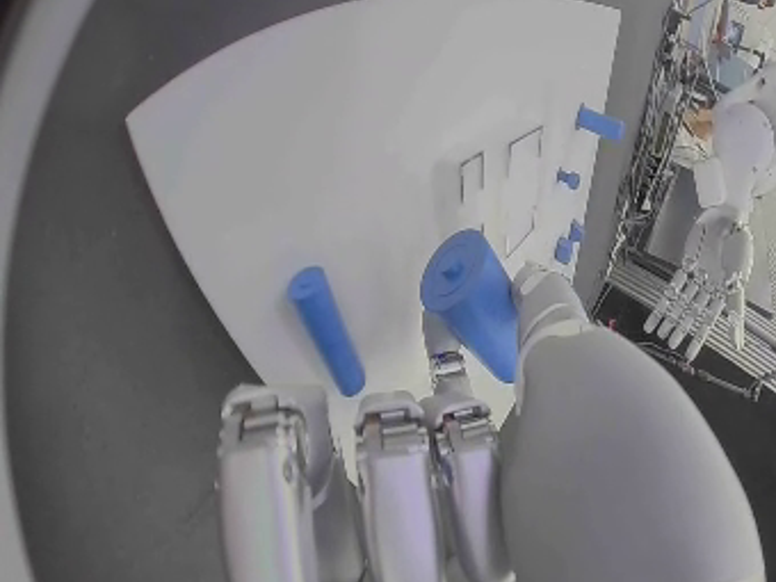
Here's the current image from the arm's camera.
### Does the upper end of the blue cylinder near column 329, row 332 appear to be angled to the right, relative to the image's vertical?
No

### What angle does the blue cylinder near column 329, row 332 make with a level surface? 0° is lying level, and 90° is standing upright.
2 deg

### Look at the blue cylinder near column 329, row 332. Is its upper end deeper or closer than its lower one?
Closer

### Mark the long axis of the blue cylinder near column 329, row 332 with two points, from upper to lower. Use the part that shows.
column 303, row 270 and column 357, row 392

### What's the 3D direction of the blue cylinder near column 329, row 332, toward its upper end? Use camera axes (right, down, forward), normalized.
[-0.23, -0.73, -0.65]

